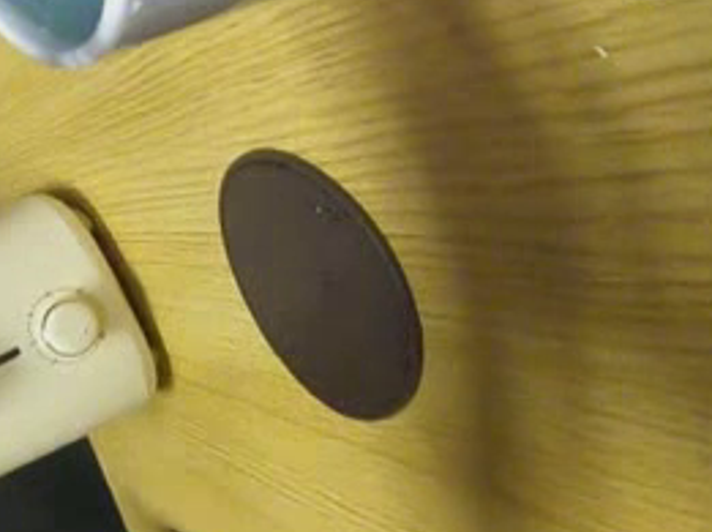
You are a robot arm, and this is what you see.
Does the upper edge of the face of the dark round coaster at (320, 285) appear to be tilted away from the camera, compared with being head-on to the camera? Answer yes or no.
no
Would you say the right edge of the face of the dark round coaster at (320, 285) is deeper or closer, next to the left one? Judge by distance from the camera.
closer
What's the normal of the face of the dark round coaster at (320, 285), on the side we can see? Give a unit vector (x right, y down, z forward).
(-0.71, 0.42, -0.57)
